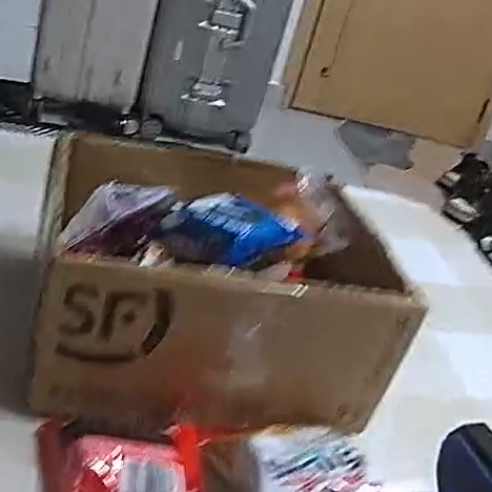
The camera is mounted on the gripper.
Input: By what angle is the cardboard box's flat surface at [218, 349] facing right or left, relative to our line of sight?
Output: Right by 10°
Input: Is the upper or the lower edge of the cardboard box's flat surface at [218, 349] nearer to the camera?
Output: Upper
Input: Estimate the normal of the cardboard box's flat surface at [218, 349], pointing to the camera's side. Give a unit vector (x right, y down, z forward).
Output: [0.17, 0.52, -0.84]
